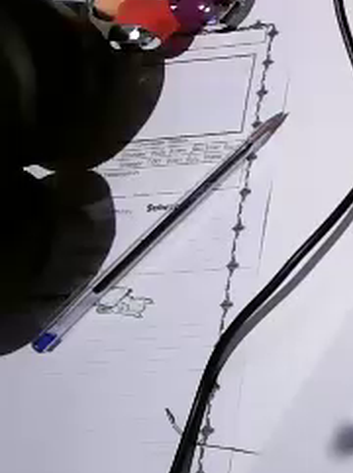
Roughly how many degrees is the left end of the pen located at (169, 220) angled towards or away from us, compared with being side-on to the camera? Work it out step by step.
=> Ends: left (35, 348); right (285, 113)
Axis, right to left (right, down, forward): [-0.64, 0.68, 0.37]
Result: away by 22 degrees
